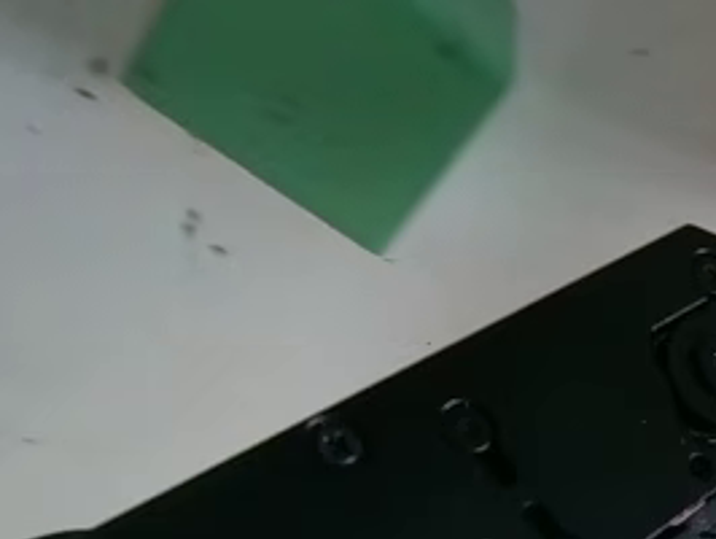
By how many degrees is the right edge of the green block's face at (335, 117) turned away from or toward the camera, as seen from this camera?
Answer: 11 deg toward the camera.
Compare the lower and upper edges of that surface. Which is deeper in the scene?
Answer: The lower edge.
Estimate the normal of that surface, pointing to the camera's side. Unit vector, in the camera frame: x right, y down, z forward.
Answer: (-0.15, 0.47, -0.87)
